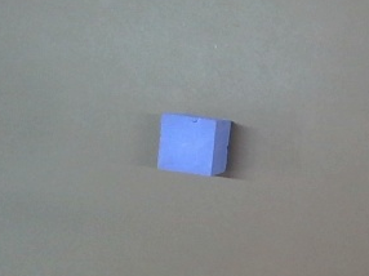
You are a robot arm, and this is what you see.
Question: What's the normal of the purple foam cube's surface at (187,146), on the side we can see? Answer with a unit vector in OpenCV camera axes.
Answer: [-0.33, 0.03, -0.94]

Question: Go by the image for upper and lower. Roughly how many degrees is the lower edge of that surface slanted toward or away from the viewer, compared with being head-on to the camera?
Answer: away by 3 degrees

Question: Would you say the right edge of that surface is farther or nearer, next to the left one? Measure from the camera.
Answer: nearer

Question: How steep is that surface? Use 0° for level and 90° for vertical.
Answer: 1 degree

